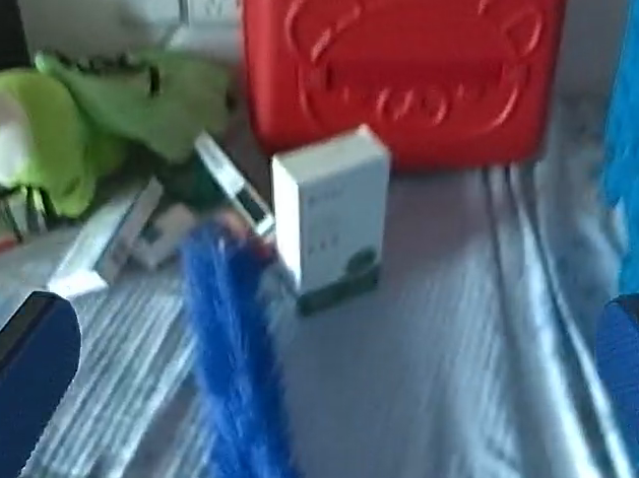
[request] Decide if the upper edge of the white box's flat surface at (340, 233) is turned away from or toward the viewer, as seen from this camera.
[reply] toward
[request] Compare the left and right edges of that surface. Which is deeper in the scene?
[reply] right
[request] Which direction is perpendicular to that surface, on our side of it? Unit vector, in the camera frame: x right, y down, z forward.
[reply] (0.49, 0.61, -0.62)
